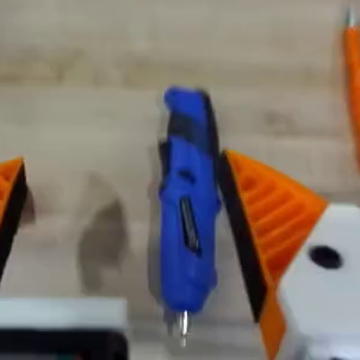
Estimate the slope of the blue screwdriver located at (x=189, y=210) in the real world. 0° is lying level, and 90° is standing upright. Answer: 2 degrees
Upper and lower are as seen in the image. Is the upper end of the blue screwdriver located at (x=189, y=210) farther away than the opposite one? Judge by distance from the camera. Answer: yes
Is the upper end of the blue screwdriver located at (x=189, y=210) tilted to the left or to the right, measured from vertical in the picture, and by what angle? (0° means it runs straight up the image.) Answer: to the right by 3 degrees
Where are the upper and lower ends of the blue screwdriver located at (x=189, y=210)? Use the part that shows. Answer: (x=195, y=88) and (x=181, y=344)
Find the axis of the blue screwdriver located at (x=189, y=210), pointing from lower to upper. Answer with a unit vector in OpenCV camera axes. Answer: x=0.07, y=-0.96, z=0.26
